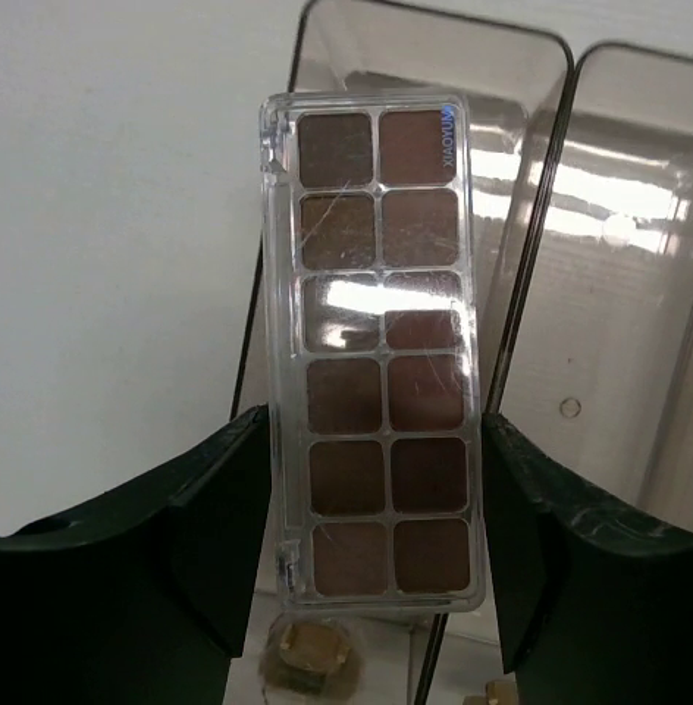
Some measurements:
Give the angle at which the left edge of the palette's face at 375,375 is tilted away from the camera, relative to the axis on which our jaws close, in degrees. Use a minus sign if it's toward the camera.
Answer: 0
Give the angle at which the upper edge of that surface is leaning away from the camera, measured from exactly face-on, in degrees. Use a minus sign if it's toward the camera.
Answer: -3
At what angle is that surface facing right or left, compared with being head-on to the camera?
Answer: 3° left
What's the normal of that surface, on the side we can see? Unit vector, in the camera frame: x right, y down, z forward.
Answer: [-0.10, 0.02, -0.99]
